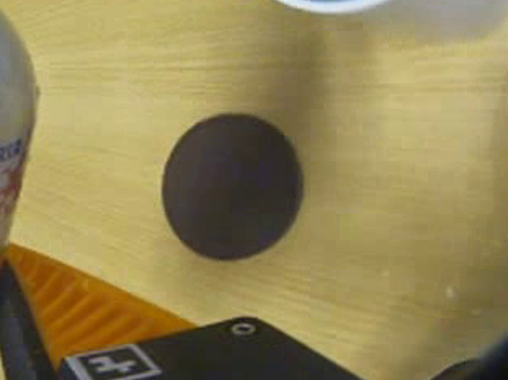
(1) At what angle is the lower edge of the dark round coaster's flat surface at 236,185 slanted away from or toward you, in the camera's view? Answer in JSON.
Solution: {"direction": "away", "degrees": 8}
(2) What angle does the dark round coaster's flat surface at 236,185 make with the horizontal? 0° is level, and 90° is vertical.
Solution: 0 degrees
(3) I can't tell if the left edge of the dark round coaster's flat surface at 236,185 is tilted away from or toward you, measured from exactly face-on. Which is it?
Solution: Away
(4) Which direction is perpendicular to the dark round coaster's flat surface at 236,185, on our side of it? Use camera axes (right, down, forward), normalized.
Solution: x=-0.63, y=0.12, z=-0.77
